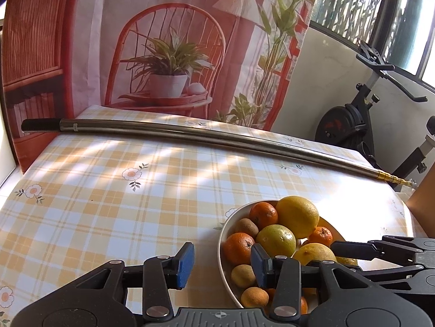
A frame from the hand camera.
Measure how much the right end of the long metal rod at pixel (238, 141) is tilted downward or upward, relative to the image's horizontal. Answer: Downward by 10 degrees
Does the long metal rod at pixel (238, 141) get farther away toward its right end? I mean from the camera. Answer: Yes
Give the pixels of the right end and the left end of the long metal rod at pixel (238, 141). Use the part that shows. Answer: (411, 186) and (59, 124)
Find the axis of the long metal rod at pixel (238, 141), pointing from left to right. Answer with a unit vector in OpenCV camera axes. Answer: (0.97, 0.13, 0.18)
